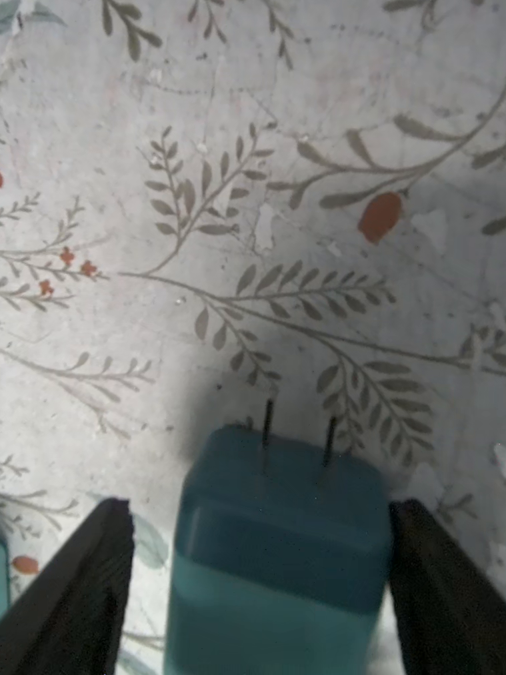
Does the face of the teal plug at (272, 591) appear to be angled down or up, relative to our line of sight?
down
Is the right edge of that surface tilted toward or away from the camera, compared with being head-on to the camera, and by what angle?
10 degrees toward
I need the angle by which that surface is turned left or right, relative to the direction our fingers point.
9 degrees left
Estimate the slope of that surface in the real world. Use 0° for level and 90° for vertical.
2 degrees
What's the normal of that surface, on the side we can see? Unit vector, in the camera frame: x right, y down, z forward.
[-0.18, 0.24, -0.95]
